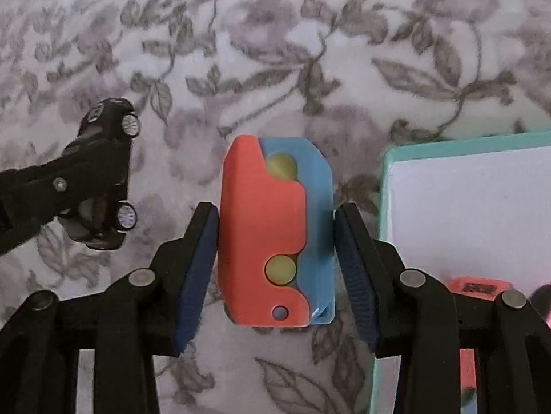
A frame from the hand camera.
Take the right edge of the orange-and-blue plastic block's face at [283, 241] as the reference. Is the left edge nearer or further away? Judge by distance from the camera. Nearer
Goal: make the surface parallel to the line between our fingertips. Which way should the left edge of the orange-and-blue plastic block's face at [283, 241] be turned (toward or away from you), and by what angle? Turn it away from me by 8 deg
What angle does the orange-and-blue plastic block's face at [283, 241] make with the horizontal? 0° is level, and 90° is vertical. 25 deg
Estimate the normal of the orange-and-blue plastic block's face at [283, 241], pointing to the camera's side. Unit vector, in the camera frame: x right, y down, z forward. [0.15, -0.16, -0.98]
